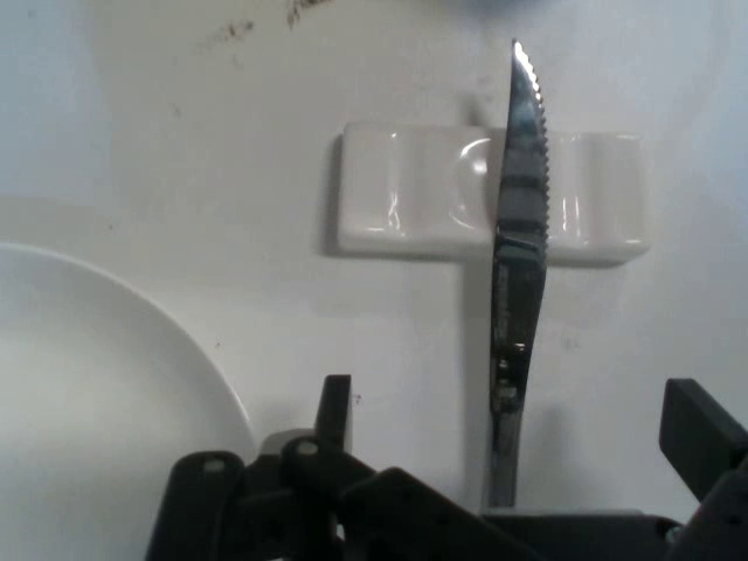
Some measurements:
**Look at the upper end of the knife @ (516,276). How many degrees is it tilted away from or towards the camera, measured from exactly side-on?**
away by 1 deg

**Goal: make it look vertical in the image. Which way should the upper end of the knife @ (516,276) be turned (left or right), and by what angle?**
turn it left by 4 deg

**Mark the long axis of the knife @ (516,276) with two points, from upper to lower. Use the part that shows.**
(534,40) and (501,509)

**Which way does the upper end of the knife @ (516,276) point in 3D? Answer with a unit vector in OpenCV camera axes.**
(0.07, -1.00, 0.00)

